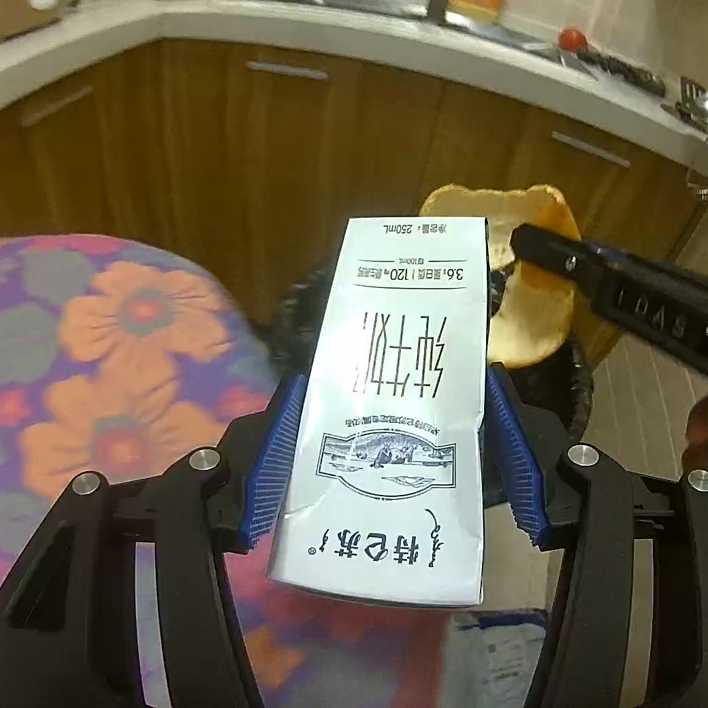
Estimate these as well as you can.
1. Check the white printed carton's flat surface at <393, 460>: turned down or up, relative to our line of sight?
Up
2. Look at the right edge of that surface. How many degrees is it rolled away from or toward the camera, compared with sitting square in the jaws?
Toward by 6 degrees
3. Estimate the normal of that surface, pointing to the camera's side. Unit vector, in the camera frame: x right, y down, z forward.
(-0.17, -0.58, -0.80)
